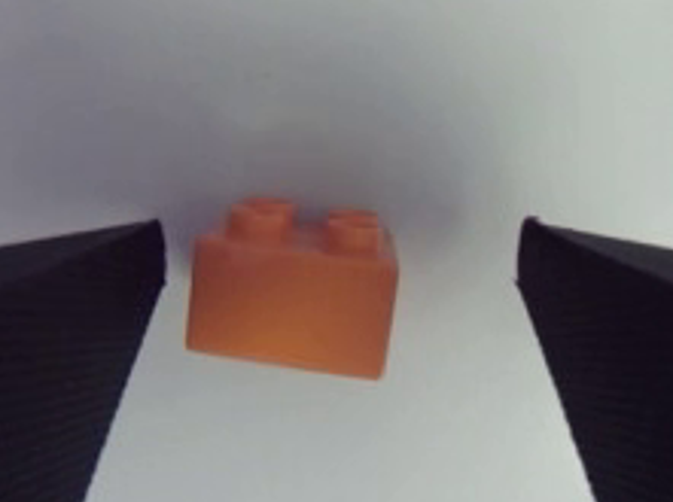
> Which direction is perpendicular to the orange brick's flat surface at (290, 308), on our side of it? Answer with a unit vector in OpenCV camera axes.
[-0.06, 0.19, -0.98]
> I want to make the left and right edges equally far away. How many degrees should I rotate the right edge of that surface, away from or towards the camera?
Turn it 7° away from the camera.
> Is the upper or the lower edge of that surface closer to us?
Upper.
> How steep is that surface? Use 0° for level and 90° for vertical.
1°.
